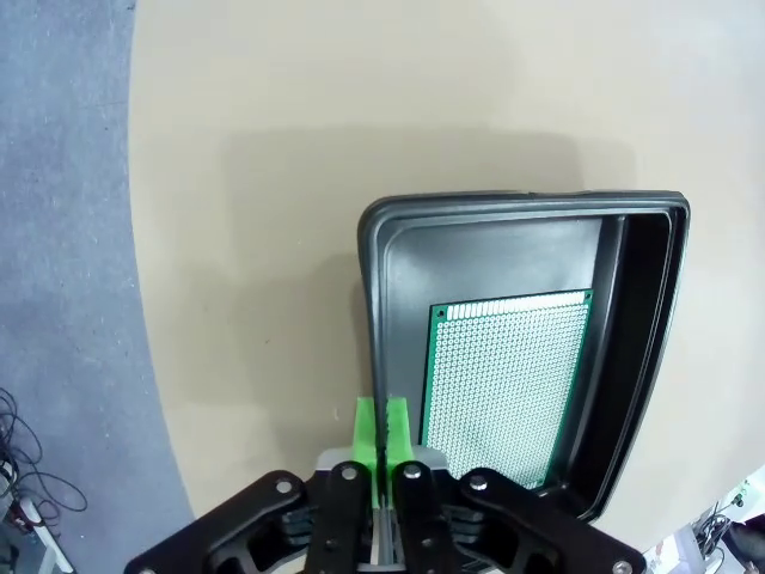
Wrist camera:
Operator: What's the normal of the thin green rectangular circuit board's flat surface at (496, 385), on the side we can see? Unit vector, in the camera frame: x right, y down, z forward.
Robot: x=0.24, y=0.33, z=-0.91
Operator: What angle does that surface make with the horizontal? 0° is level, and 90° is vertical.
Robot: 4 deg
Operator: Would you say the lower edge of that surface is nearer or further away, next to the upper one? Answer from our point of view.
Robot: further away
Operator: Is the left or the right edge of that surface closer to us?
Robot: left
